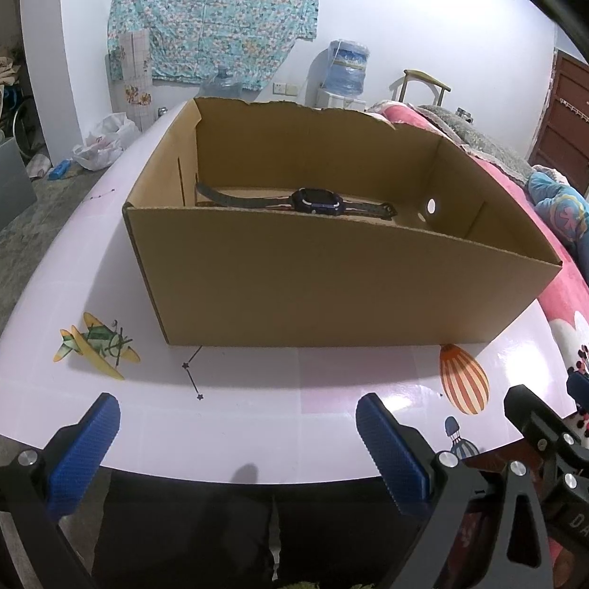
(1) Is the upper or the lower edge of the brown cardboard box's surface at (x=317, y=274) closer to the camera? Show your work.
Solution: Normal (right, down, forward): x=0.11, y=0.77, z=-0.63
Result: upper
